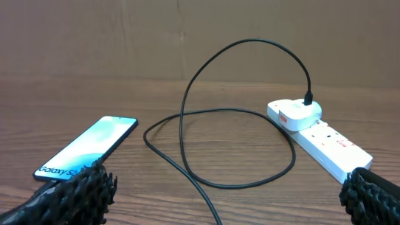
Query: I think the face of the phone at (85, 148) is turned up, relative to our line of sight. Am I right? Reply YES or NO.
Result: YES
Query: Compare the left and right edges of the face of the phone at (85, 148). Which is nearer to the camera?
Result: The right edge
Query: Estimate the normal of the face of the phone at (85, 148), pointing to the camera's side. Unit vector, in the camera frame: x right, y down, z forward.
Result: (-0.08, -0.86, -0.51)
